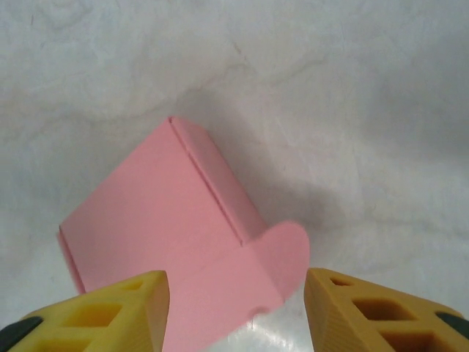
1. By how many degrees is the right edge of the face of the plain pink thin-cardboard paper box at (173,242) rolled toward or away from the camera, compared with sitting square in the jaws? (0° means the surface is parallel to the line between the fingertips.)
Toward the camera by 25°
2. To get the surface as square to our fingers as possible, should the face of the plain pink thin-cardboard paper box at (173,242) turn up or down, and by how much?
Turn it down by 30°
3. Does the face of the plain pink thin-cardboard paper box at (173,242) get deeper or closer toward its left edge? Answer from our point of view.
Deeper
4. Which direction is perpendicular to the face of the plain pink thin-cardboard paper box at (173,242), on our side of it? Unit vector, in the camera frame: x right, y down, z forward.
(-0.43, -0.05, -0.90)
